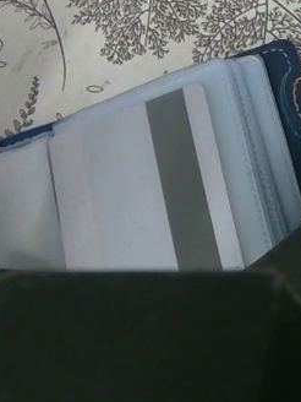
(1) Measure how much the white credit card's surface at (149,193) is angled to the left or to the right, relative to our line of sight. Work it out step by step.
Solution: Normal (right, down, forward): x=-0.52, y=-0.06, z=-0.85
Result: Left by 31 degrees
